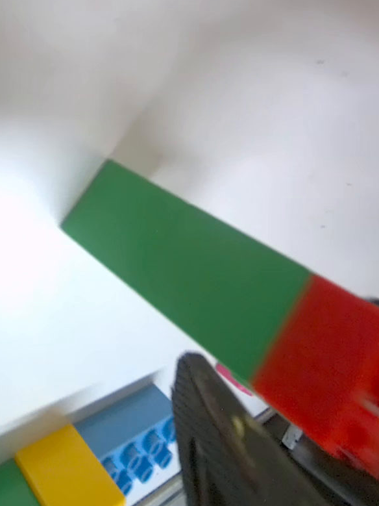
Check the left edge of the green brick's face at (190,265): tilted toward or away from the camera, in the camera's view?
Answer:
Away from the camera
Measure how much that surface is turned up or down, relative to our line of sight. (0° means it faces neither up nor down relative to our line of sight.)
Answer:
Up by 13°
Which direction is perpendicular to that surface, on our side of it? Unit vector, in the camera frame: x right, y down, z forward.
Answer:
(-0.22, -0.25, -0.94)
